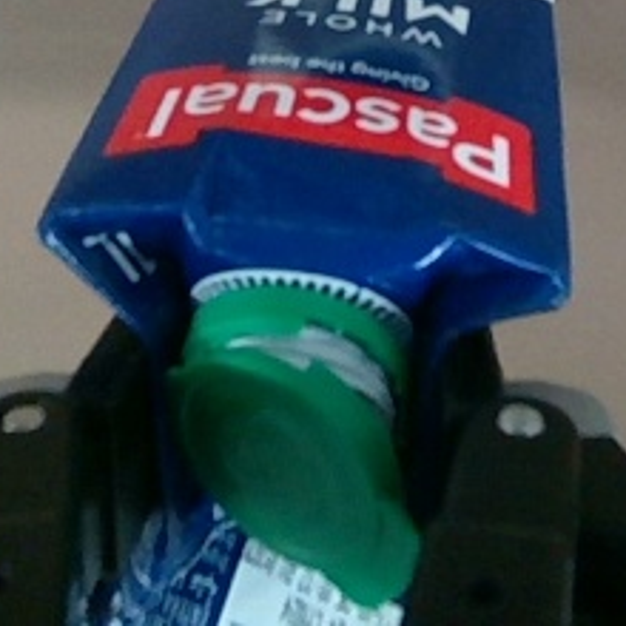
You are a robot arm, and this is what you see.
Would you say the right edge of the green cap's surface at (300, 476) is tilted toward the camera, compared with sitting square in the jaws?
Yes
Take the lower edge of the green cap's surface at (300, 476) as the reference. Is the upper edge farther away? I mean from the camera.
No
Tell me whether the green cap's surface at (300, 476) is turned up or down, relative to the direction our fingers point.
Down
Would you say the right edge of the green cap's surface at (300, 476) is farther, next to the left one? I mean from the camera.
No
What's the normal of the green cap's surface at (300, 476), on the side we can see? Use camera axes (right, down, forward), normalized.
(-0.42, 0.58, -0.69)
